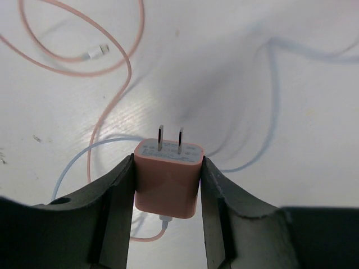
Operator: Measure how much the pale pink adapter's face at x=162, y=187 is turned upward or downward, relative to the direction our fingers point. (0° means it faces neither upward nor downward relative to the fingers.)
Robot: upward by 27°
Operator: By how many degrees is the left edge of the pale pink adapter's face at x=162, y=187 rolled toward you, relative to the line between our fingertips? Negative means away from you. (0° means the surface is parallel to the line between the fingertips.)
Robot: -6
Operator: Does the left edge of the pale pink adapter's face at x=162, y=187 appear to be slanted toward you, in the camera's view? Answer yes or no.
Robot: no
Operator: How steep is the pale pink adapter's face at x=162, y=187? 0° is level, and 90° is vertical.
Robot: 17°
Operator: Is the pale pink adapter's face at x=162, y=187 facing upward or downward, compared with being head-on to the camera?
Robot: downward
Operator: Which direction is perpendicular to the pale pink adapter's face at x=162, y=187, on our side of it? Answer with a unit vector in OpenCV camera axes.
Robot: [-0.11, 0.38, -0.92]
